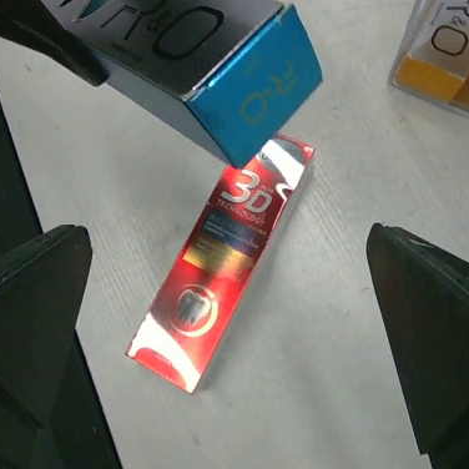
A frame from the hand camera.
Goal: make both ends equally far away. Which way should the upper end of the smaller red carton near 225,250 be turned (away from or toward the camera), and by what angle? Turn it toward the camera by 5 degrees
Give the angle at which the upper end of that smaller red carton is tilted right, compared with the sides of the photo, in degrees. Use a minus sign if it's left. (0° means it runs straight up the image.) 30
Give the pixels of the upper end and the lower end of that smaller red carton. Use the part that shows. 291,137 and 154,372
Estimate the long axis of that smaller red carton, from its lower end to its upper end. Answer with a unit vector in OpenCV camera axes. x=0.50, y=-0.86, z=0.11
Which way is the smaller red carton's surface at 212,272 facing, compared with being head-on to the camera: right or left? Left
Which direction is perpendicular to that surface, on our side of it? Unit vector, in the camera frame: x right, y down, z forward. x=-0.13, y=-0.21, z=-0.97
